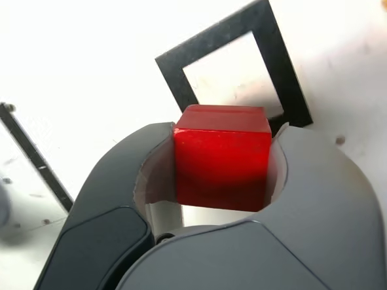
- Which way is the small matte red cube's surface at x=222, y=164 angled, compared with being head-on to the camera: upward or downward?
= Down
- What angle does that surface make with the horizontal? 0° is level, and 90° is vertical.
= 2°
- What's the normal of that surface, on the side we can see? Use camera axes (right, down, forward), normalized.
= x=-0.15, y=0.39, z=-0.91
